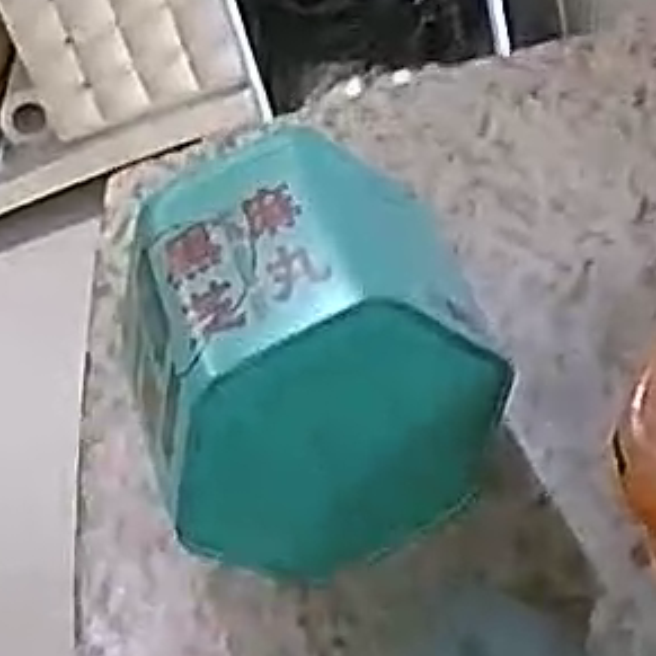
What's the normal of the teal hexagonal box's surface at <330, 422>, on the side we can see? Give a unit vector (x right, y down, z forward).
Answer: x=0.30, y=0.59, z=-0.74
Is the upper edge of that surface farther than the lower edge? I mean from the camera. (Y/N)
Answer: N
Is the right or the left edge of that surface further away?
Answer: right
